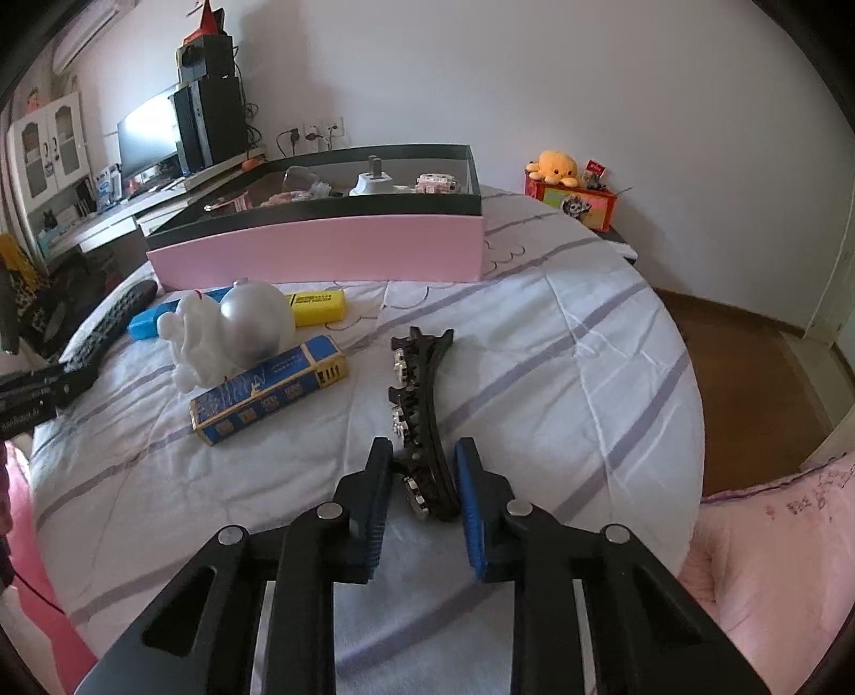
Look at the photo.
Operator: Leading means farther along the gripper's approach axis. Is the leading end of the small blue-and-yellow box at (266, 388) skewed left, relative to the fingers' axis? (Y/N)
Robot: N
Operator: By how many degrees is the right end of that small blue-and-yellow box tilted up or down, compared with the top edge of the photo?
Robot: up by 28°
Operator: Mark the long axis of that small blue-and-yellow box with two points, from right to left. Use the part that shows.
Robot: (341, 350) and (192, 428)
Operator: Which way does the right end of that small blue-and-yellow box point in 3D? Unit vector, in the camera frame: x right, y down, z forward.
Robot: (0.80, -0.42, 0.44)
